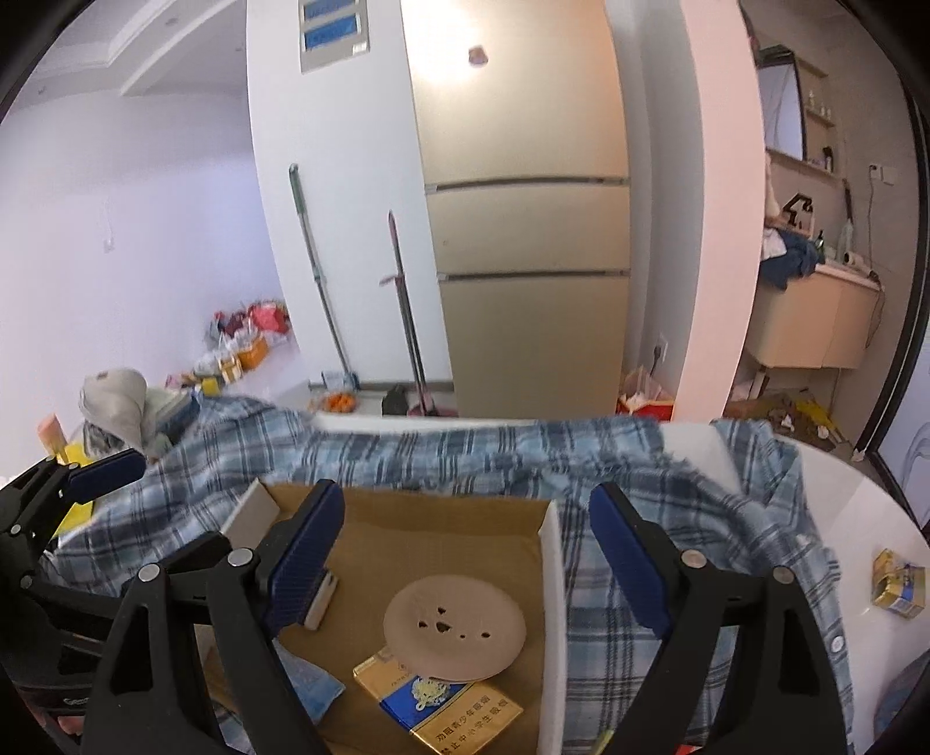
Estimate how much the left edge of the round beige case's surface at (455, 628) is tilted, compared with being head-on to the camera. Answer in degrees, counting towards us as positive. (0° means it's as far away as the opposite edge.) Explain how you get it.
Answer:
Normal (right, down, forward): [0.08, -0.93, -0.35]
Result: 4
